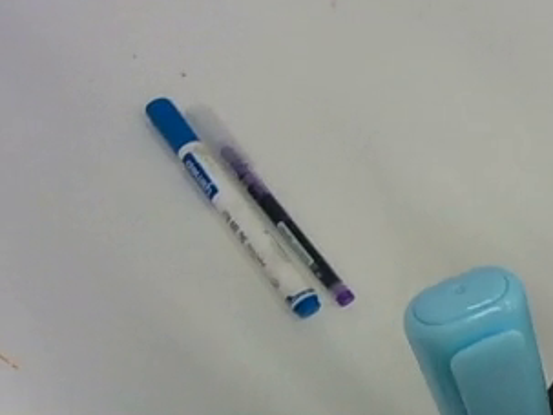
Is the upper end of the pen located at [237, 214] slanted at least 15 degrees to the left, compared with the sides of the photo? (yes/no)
yes
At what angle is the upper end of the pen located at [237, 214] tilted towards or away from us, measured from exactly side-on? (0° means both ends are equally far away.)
away by 26 degrees
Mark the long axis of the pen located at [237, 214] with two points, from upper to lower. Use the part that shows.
[152, 101] and [312, 314]
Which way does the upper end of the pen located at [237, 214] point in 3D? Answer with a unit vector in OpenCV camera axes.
x=-0.52, y=-0.75, z=0.42
